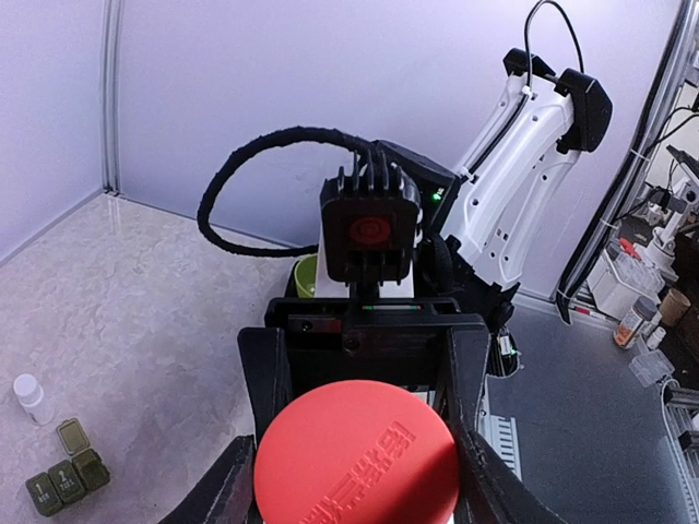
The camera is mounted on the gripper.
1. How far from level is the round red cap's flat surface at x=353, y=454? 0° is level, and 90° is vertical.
27 deg
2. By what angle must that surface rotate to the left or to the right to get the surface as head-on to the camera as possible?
Turn it 4 deg to the left
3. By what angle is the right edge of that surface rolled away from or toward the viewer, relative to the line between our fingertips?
4 deg away from the viewer
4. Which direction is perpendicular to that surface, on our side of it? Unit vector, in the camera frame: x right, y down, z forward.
(0.06, -0.48, -0.87)
